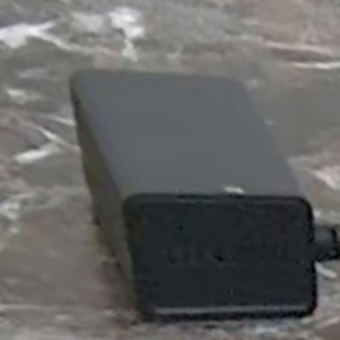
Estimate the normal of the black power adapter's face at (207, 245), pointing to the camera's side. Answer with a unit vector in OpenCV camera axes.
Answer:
[0.13, 0.41, -0.90]
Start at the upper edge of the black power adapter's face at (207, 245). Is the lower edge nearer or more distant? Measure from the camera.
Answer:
More distant
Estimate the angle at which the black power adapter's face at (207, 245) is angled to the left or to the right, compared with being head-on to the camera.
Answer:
9° right
